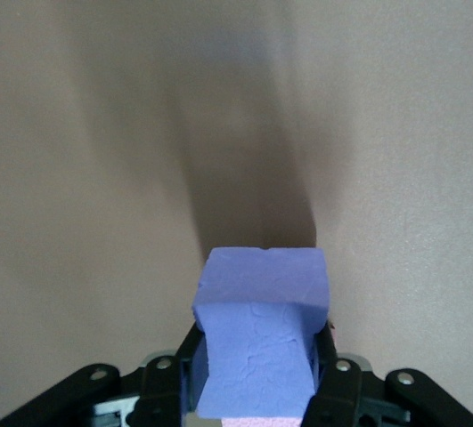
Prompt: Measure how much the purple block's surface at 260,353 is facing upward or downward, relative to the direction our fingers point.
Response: down by 11°

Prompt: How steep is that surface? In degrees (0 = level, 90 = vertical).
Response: 11°

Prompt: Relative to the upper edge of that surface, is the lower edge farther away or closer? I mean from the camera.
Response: farther away

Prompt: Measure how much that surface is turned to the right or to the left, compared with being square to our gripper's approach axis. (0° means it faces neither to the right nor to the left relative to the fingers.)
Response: right by 2°

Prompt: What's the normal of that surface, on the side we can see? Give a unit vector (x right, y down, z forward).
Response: (-0.10, 0.26, -0.96)

